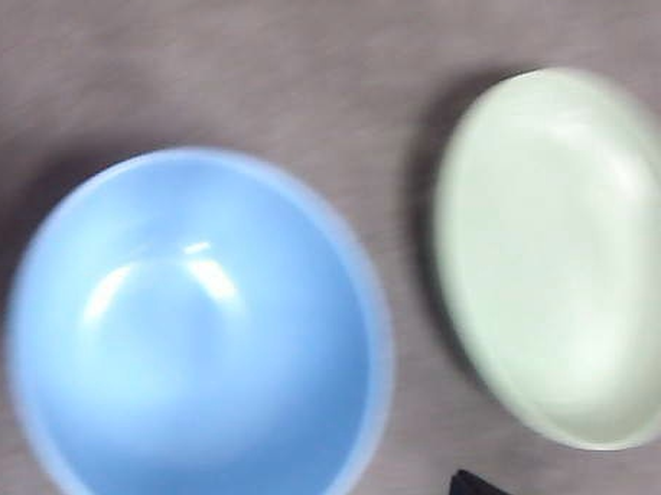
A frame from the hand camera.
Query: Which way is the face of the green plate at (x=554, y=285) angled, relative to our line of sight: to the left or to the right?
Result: Right.
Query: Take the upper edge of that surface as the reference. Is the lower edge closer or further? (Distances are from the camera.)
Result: Closer.
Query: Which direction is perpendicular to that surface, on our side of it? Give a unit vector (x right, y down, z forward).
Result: [0.53, -0.22, -0.82]
